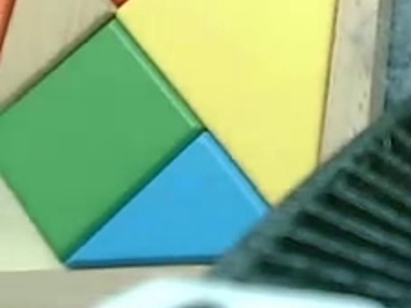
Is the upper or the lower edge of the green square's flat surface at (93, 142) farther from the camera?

upper

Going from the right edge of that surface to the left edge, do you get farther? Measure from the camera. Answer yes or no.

yes

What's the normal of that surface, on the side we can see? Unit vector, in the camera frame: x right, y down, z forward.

[-0.46, -0.17, -0.87]

